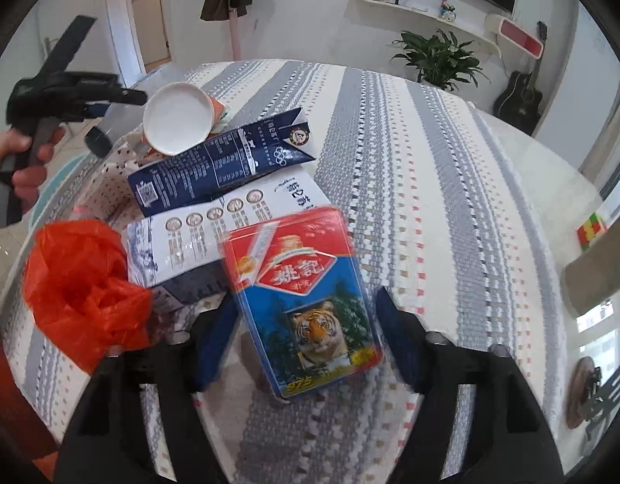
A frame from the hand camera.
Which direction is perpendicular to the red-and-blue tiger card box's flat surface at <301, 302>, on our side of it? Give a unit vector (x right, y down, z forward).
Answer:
(0.17, -0.12, -0.98)
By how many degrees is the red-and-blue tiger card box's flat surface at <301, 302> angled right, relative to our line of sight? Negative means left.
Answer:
8
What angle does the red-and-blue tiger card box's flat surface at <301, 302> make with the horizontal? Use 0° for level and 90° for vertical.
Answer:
25 degrees
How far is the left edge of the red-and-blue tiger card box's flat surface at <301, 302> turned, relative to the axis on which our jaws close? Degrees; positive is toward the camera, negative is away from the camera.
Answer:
10
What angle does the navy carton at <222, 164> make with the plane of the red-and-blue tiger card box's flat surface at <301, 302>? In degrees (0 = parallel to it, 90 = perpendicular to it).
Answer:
6 degrees
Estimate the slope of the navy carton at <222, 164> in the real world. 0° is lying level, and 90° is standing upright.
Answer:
8 degrees
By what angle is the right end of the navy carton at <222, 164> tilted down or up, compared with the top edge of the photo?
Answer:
23 degrees up
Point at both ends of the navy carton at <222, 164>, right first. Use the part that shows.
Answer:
<311, 131> and <137, 205>
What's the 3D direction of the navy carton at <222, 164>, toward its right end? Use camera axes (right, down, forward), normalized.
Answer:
(0.92, -0.38, 0.11)
